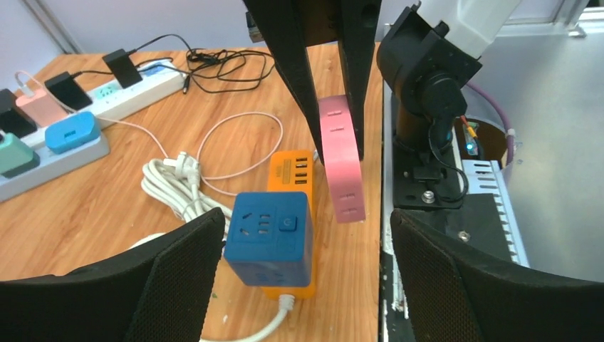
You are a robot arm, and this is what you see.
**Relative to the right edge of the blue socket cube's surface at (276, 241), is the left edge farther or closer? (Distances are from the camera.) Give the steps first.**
Normal (right, down, forward): (-0.11, -0.63, -0.77)
Result: farther

